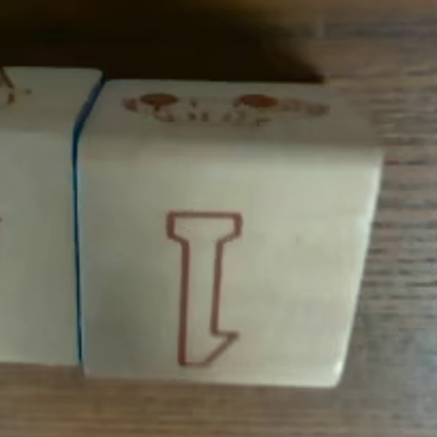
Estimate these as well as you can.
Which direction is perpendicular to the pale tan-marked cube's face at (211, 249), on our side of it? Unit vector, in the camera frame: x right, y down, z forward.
[0.05, 0.35, -0.93]
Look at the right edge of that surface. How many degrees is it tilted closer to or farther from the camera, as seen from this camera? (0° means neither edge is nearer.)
farther by 3 degrees
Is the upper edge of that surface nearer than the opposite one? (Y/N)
Y
